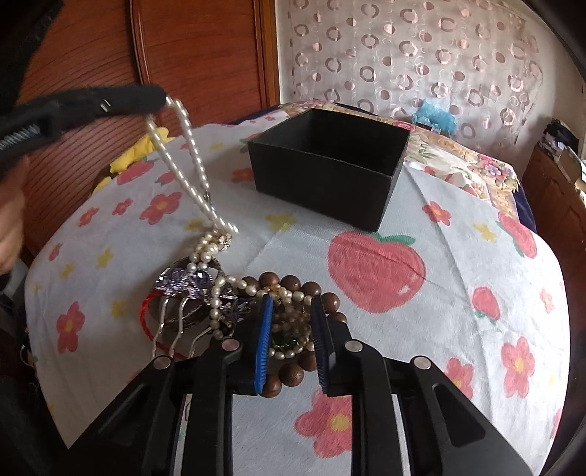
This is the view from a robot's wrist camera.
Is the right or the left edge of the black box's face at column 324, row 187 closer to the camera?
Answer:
The right edge.
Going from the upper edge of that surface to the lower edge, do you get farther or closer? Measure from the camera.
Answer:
Farther.
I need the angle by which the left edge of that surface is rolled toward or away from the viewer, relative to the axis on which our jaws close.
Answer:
Away from the viewer by 31°.
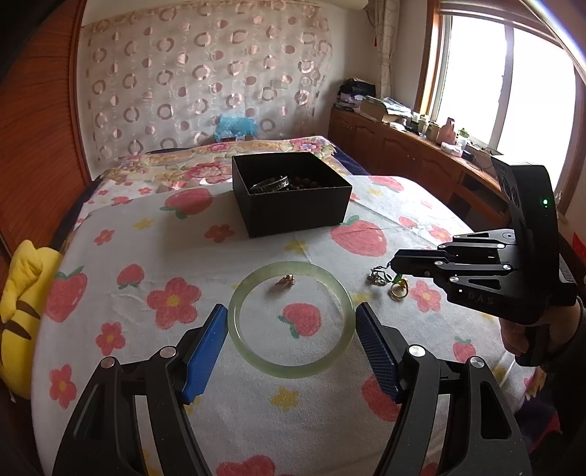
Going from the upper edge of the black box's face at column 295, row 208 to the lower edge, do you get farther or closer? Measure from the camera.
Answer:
Farther.
